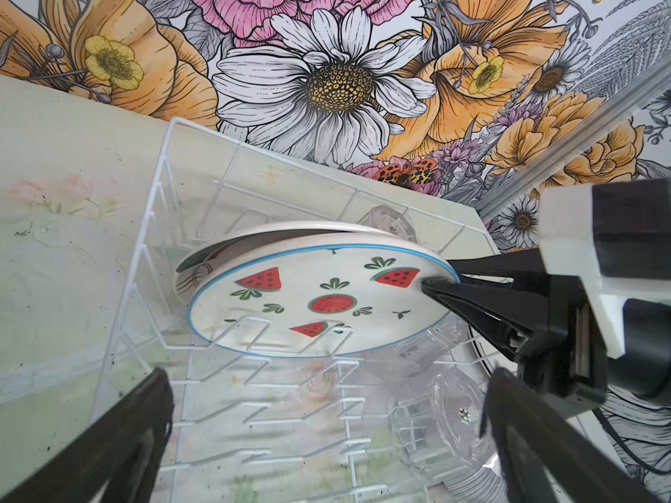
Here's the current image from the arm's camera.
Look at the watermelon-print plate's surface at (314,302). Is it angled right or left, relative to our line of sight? Right.
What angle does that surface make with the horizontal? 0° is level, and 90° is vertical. 89 degrees.
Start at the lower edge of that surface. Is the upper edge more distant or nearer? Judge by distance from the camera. Nearer.
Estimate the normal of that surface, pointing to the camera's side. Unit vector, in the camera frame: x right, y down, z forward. x=0.13, y=0.83, z=-0.55
